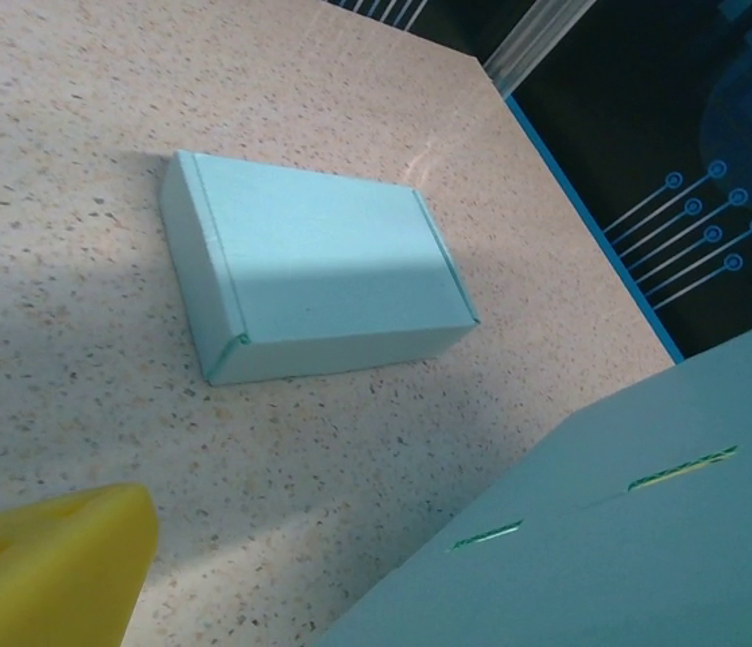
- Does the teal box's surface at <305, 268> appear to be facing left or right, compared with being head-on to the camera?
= Right
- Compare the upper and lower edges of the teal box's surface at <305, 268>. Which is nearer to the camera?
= The lower edge
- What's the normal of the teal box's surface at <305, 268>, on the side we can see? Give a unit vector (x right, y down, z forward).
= [0.53, -0.49, -0.70]
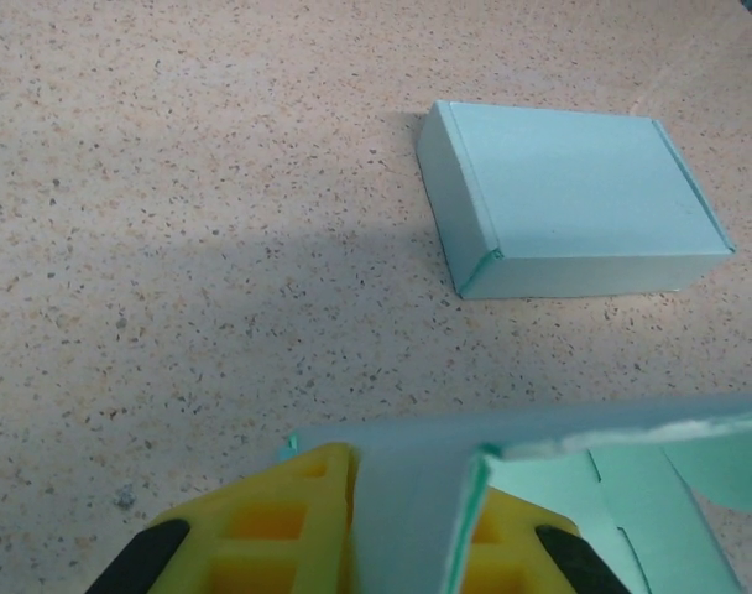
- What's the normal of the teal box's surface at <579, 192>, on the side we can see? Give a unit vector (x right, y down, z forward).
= [0.25, -0.46, -0.85]
